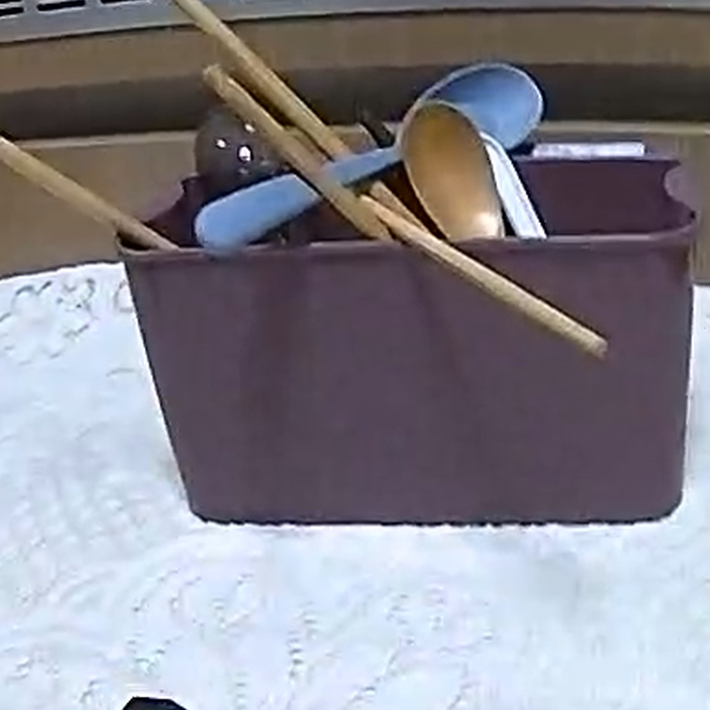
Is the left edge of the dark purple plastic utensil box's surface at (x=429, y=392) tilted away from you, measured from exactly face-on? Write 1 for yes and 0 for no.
1
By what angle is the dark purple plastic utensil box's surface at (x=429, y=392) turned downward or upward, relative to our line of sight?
31° downward.
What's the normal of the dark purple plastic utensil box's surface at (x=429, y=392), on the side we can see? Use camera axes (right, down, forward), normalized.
[-0.22, 0.47, -0.85]
